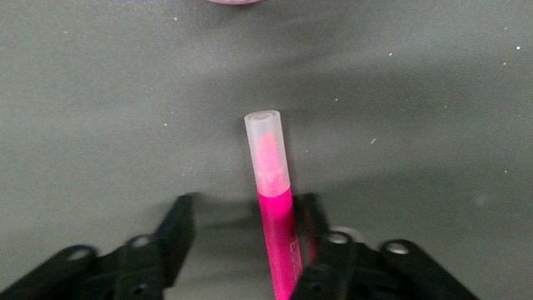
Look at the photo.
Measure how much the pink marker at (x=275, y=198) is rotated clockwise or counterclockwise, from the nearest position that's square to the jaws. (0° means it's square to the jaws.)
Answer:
8 degrees CCW
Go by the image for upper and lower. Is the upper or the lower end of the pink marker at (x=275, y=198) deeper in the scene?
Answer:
lower
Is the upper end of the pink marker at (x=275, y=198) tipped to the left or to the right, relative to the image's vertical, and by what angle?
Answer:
9 degrees left
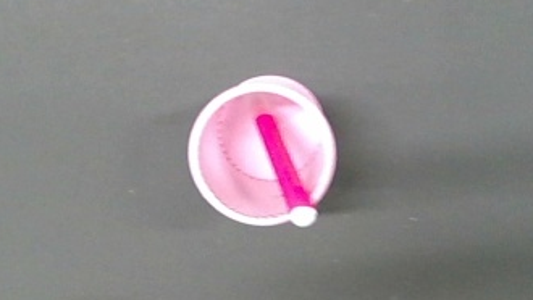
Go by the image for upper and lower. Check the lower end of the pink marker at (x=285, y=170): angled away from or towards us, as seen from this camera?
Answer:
towards
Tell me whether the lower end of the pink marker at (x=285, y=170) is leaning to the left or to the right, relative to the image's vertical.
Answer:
right
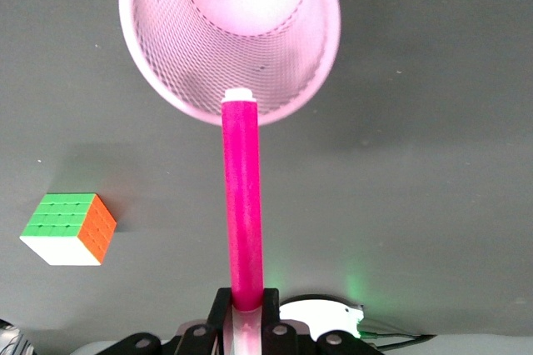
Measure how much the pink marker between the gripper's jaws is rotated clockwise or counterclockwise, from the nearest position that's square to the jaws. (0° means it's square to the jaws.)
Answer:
0 degrees
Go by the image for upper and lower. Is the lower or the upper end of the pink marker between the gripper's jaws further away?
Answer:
lower
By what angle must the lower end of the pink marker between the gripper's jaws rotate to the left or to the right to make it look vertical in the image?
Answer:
turn it 2 degrees left
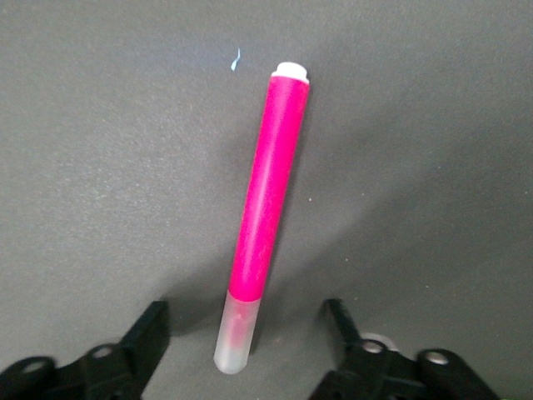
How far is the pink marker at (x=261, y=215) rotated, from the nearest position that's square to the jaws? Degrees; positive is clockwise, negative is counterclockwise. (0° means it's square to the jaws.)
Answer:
13
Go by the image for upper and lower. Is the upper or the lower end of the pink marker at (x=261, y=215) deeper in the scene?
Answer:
lower
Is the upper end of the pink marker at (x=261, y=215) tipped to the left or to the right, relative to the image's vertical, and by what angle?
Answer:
12 degrees right
